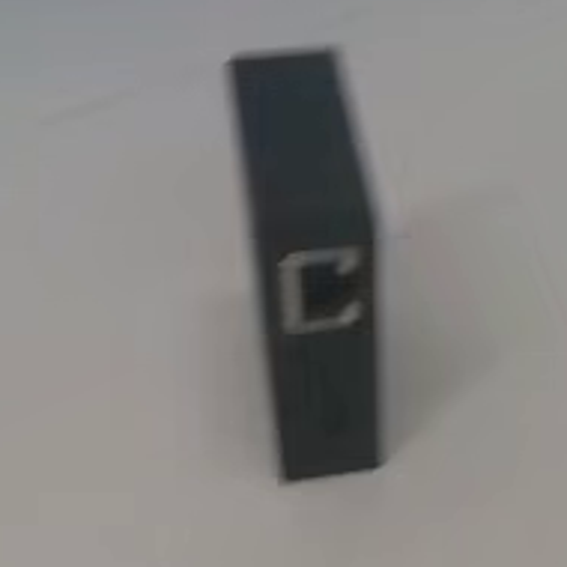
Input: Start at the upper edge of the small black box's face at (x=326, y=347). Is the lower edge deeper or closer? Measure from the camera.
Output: Deeper
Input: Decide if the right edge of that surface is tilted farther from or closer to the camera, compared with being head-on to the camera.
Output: Farther from the camera
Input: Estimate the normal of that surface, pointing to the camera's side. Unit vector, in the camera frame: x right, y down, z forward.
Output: x=0.12, y=0.53, z=-0.84
